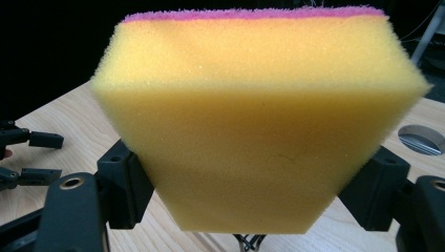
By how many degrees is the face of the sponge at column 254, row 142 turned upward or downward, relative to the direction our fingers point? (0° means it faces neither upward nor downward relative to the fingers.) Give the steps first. Normal (right, down, forward): (-0.07, 0.77, -0.63)
Fingers: (-0.01, -0.31, 0.95)
Result: 33 deg down.
